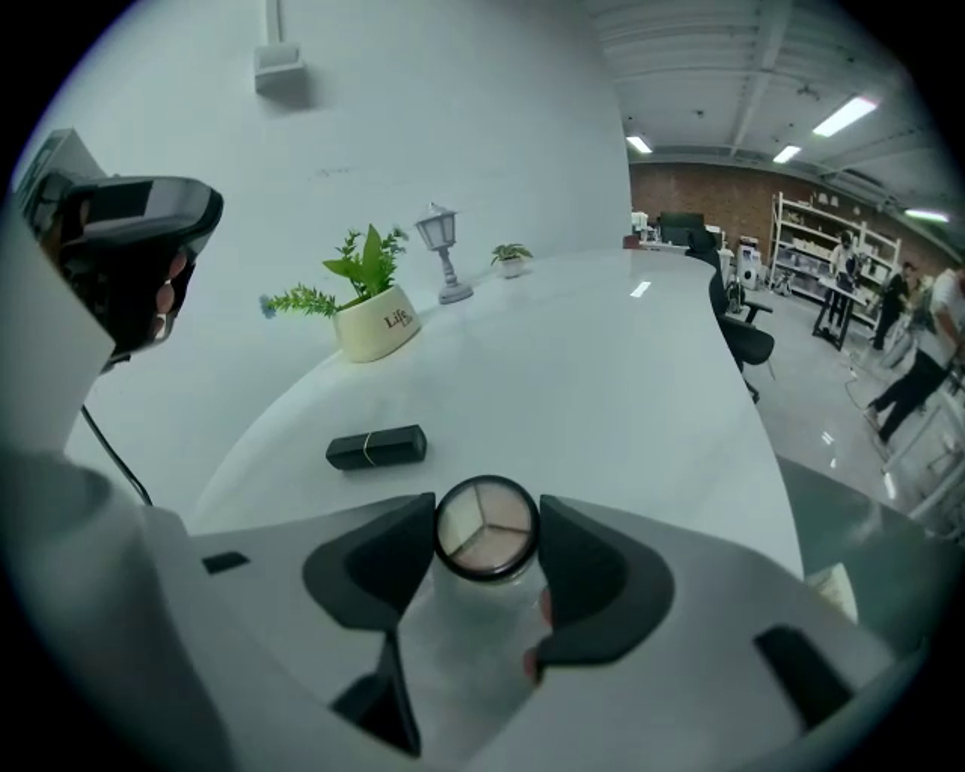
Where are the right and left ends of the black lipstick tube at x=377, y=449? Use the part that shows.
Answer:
x=426, y=441 and x=326, y=457
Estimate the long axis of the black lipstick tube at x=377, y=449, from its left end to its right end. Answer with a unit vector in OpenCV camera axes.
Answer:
[0.97, -0.22, -0.07]
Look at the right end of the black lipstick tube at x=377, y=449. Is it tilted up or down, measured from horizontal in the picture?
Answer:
Up.
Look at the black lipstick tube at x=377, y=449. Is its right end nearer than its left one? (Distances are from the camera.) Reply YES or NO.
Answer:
YES
